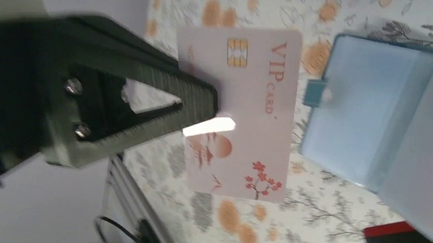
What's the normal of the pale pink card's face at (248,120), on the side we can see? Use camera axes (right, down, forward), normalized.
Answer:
x=-0.43, y=0.29, z=-0.86
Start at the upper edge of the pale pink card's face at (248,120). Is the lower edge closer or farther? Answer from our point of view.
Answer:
farther
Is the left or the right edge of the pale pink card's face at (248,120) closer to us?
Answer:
right
